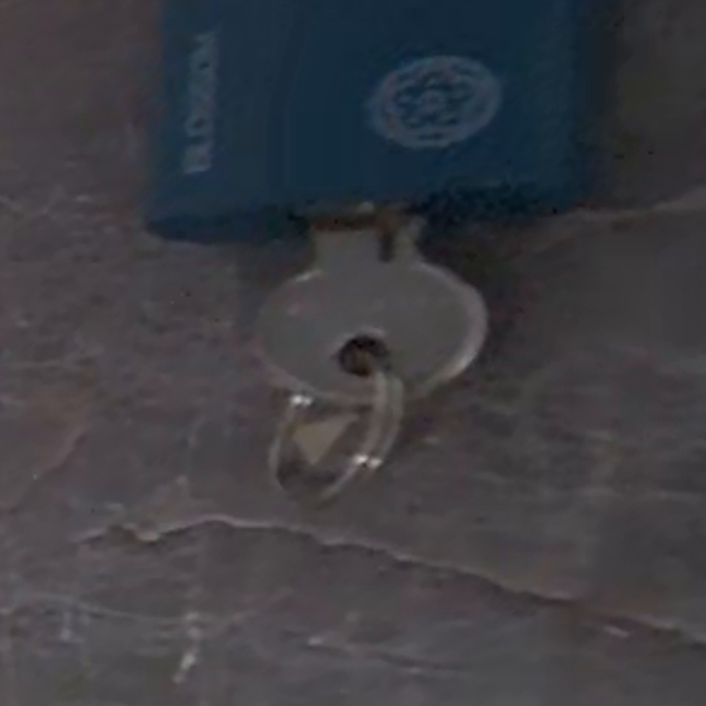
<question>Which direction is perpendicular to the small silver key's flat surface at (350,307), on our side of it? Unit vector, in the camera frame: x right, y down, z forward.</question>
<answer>x=-0.26, y=-0.17, z=-0.95</answer>
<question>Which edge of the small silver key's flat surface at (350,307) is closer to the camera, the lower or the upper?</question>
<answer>lower</answer>
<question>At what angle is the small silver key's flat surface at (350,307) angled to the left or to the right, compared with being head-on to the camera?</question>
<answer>16° left</answer>
